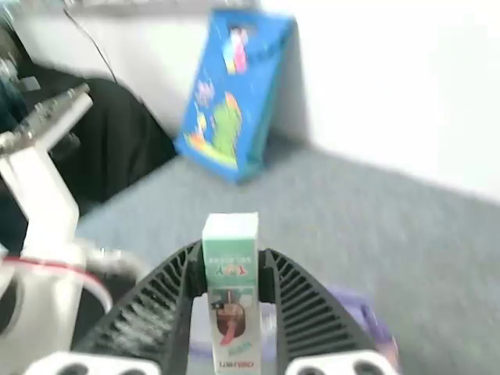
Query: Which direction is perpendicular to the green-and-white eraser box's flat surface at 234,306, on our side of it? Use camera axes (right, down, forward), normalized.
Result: [-0.06, 0.44, -0.90]
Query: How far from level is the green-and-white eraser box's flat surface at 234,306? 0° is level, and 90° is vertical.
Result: 78 degrees.
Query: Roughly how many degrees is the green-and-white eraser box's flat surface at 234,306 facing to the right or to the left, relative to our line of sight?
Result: 7 degrees to the left.
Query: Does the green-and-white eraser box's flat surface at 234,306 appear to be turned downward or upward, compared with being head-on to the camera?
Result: Downward.
